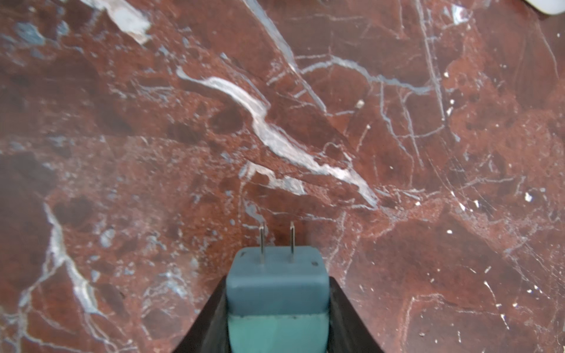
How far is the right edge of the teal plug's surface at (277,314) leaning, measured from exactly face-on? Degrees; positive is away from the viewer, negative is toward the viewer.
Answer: 1
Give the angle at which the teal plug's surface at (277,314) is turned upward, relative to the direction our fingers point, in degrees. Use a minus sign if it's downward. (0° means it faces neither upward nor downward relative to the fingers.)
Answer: 27
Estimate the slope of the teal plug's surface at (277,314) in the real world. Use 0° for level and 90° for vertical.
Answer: 9 degrees
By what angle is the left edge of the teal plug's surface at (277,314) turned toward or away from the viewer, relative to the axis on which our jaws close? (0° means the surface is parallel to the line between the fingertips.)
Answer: 1 degree toward the viewer
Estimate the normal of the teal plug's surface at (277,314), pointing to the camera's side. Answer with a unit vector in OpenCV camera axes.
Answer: [0.03, 0.00, -1.00]
